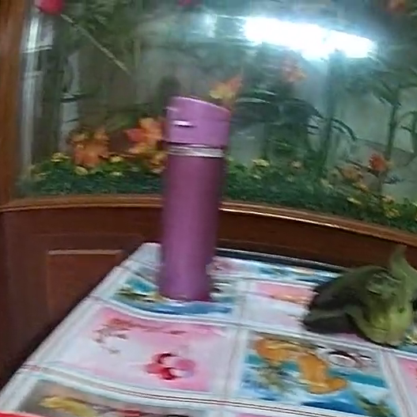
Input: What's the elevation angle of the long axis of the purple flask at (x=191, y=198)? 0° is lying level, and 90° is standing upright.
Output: 85°
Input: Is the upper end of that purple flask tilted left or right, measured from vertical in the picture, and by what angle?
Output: Right by 5°
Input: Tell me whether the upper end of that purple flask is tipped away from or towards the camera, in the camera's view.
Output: Towards
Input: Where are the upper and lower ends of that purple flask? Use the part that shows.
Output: (x=202, y=97) and (x=183, y=301)
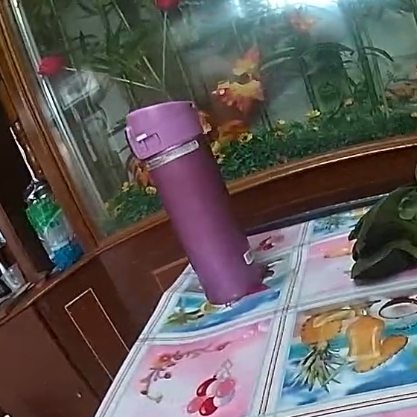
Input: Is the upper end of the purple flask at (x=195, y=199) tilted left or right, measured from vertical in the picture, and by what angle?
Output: Left by 22°
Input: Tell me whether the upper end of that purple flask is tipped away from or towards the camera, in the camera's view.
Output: Towards
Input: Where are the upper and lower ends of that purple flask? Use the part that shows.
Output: (x=155, y=99) and (x=238, y=301)
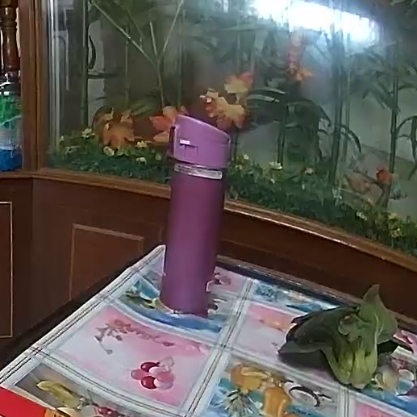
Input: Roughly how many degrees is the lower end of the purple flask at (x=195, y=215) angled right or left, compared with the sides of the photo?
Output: Left by 6°
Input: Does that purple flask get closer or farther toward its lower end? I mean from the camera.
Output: Farther
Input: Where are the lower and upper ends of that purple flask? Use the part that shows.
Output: (x=181, y=314) and (x=202, y=115)
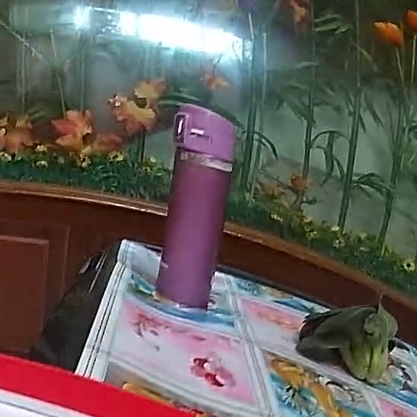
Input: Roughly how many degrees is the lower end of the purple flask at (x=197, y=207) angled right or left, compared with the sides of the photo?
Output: Left by 9°
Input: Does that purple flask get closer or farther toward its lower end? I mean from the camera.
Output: Farther
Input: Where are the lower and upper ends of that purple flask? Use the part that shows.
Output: (x=179, y=307) and (x=209, y=109)
